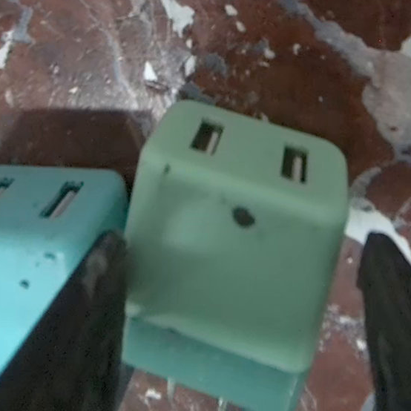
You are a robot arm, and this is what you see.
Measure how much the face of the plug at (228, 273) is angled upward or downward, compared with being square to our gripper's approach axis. upward by 22 degrees
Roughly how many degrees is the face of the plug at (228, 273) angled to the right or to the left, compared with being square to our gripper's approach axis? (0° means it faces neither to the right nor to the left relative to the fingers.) to the left by 8 degrees
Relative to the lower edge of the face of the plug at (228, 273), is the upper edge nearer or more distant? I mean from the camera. nearer
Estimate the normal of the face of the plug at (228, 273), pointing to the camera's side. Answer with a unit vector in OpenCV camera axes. x=-0.18, y=0.46, z=-0.87
